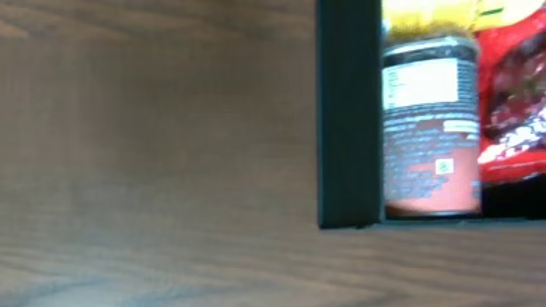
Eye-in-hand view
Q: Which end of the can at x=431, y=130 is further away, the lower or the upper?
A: The upper end
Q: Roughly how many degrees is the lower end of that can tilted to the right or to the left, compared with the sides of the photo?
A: To the left by 2°
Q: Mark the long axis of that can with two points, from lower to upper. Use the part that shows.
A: x=429, y=216 and x=434, y=36
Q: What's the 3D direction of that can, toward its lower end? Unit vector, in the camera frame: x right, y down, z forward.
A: (0.02, 0.98, -0.18)
